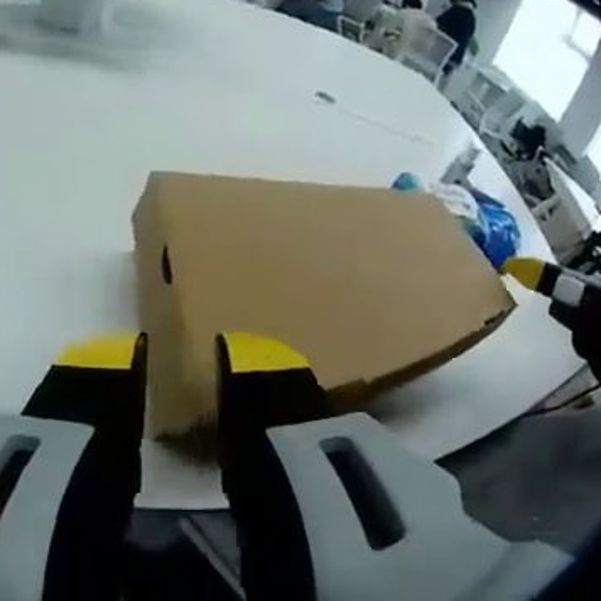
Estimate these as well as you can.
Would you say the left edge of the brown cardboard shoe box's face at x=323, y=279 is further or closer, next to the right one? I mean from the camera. closer
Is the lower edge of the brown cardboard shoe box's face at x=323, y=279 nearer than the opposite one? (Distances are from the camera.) yes
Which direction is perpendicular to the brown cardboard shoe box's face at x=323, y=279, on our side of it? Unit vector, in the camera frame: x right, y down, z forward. (0.46, -0.48, -0.74)
